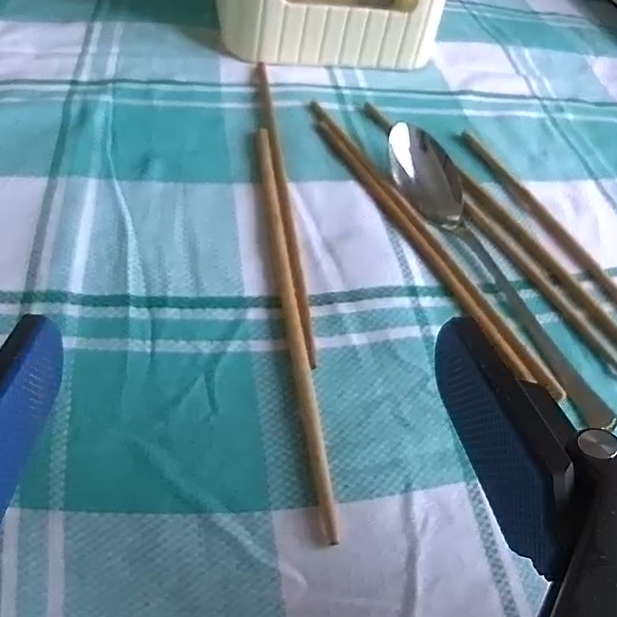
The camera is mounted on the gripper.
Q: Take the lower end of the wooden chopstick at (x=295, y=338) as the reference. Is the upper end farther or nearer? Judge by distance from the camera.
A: Farther.
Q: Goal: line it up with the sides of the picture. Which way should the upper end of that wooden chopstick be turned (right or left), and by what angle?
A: Turn it right by 10 deg.
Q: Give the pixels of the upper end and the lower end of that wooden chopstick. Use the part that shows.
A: (x=257, y=129) and (x=331, y=544)
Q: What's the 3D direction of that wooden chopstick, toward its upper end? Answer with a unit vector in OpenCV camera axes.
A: x=-0.17, y=-0.81, z=0.56
